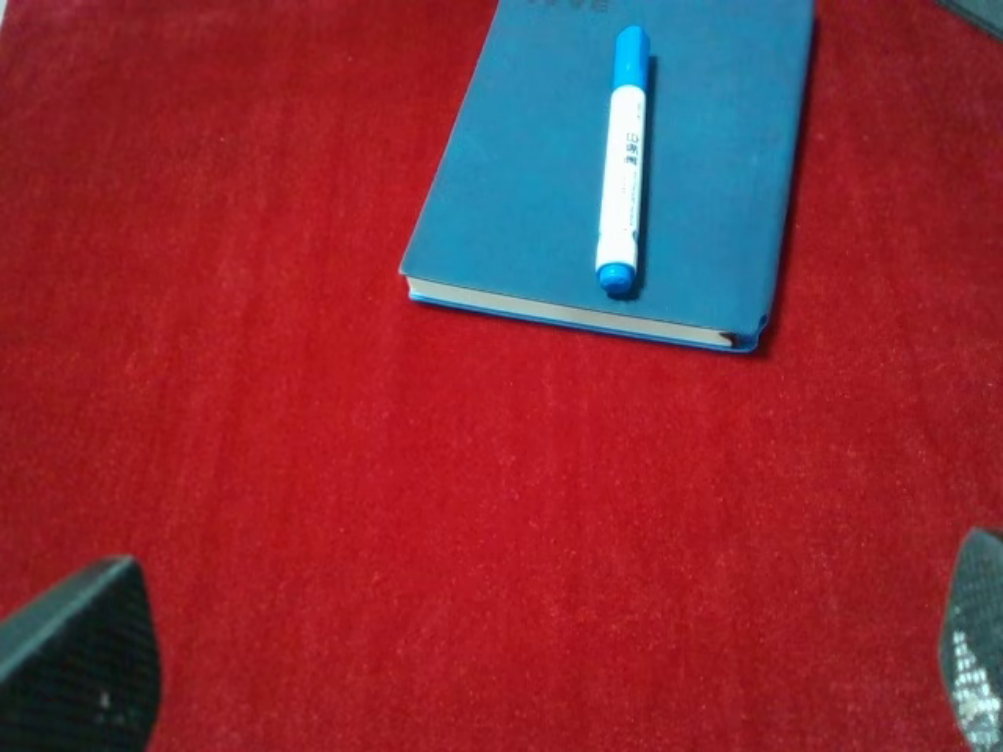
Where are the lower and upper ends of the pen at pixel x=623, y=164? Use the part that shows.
x=614, y=293 and x=634, y=25
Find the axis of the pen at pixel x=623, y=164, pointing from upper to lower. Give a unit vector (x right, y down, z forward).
(-0.12, 0.86, -0.49)
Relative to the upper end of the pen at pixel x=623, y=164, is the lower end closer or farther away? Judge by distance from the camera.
Closer.
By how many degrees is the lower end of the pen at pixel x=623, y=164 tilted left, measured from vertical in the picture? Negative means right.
4
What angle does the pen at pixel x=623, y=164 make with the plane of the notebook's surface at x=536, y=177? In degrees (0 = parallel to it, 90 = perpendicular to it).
1 degree.
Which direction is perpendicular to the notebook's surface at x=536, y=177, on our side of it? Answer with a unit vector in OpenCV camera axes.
(-0.07, -0.49, -0.87)
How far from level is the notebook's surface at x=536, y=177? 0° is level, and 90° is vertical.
2 degrees.
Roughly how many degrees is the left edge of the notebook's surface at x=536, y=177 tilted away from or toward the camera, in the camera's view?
3 degrees away.
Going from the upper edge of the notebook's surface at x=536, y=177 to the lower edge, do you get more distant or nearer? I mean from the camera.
Nearer.
